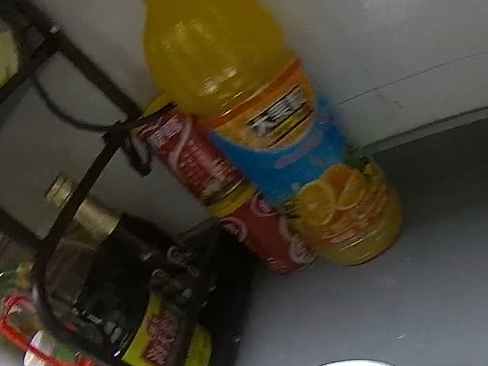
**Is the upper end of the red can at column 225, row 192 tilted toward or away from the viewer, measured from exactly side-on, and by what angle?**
Toward the viewer by 14°.

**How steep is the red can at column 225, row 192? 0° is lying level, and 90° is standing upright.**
81°.

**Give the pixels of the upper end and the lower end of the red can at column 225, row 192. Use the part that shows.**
column 152, row 115 and column 301, row 272

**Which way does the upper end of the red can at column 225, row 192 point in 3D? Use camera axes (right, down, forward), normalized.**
[-0.66, -0.72, -0.23]

